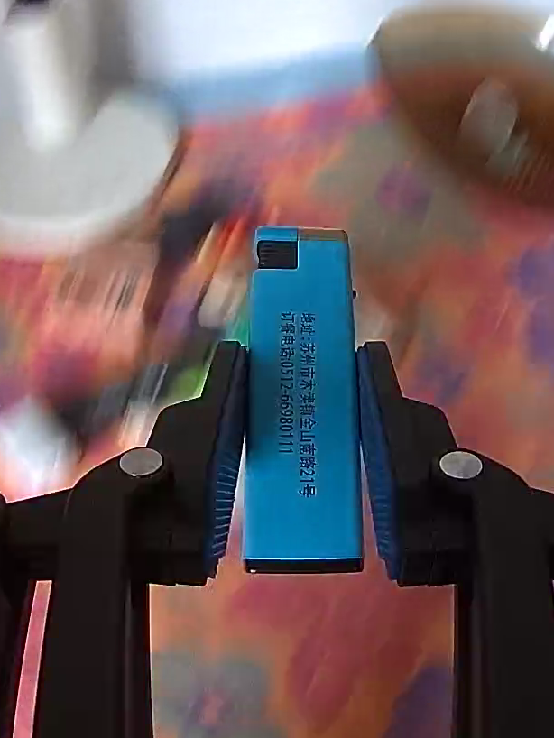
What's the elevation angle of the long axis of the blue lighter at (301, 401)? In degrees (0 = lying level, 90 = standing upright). 8°
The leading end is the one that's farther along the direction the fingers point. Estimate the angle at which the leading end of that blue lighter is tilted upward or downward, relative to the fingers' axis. 36° up
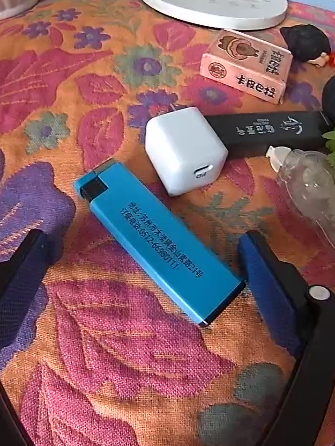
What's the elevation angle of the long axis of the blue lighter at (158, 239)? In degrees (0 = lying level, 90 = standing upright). 1°
